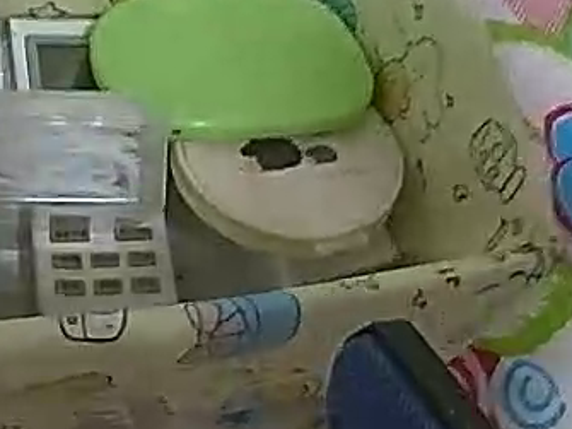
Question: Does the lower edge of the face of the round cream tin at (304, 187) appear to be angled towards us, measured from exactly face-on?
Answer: Yes

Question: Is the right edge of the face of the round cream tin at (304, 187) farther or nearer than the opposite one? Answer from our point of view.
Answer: Farther

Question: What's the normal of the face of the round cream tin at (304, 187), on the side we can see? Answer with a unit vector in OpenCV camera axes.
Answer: [0.22, -0.61, -0.76]

